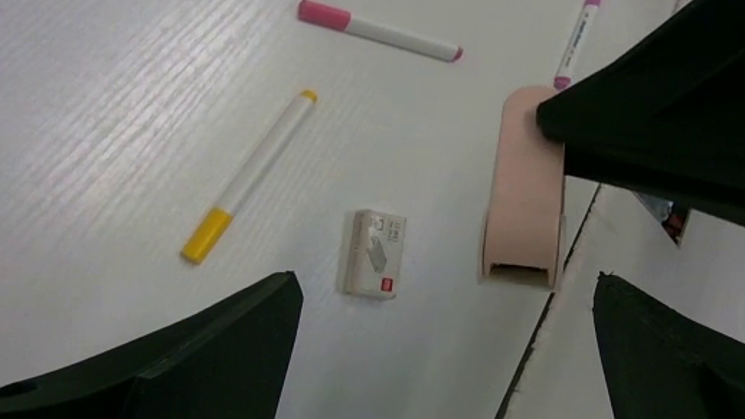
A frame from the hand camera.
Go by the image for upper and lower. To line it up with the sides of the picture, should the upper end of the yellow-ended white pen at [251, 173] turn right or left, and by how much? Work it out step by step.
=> Ends: upper [311, 91]; lower [188, 260]
Result: Turn it left by 36 deg.
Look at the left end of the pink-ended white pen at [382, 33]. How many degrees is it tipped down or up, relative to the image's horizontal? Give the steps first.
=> Ends: left [298, 8]; right [461, 56]
Result: Up by 17 deg.
